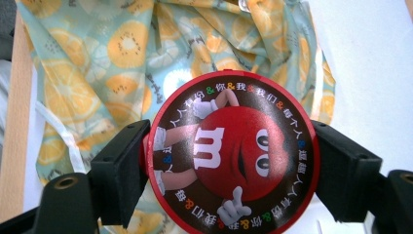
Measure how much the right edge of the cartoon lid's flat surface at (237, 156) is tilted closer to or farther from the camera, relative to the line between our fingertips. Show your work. Normal (right, down, forward): x=0.03, y=-0.08, z=-1.00
Line between the fingertips: x=1.00, y=0.01, z=0.01
Result: farther by 1°
